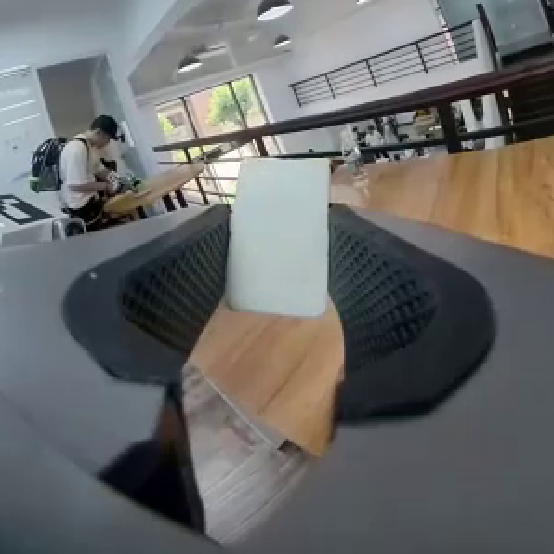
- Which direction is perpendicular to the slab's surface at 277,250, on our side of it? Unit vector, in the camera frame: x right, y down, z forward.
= (-0.10, 0.27, -0.96)
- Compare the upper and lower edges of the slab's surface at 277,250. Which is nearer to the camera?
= The upper edge
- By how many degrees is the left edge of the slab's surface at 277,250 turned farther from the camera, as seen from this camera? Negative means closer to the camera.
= 6
